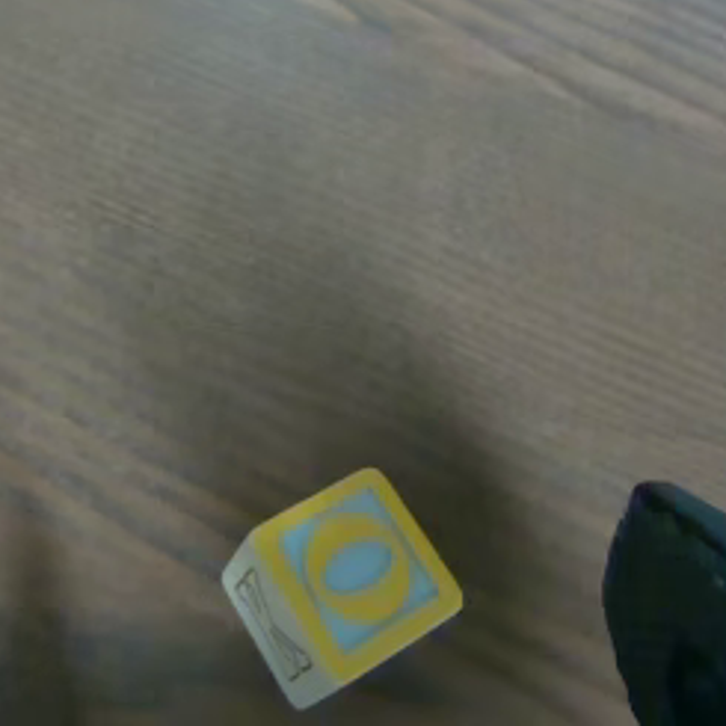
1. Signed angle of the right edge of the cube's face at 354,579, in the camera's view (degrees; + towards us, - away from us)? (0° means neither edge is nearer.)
-17
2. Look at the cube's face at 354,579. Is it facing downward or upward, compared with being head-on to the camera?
up
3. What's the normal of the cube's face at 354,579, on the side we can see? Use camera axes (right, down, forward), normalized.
(0.29, -0.39, -0.87)
